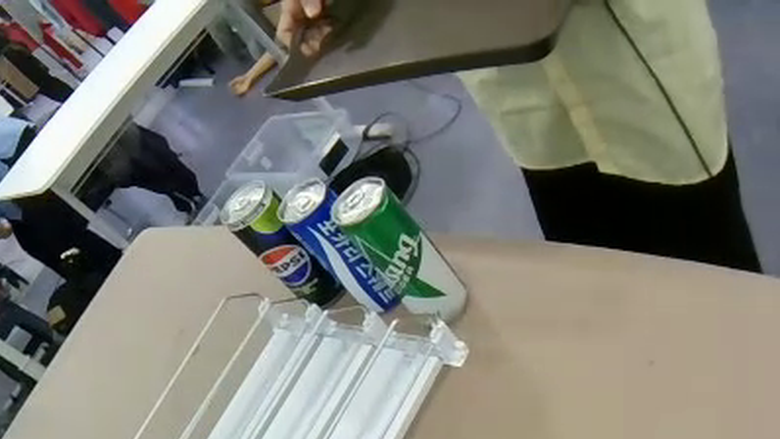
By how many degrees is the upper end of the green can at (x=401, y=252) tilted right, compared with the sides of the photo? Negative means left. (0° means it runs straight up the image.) -39
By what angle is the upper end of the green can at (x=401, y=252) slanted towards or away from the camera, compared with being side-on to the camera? 26 deg towards the camera
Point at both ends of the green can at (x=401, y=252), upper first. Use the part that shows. (x=347, y=187) and (x=453, y=320)
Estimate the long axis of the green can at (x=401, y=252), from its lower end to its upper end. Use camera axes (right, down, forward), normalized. [-0.57, -0.72, -0.39]
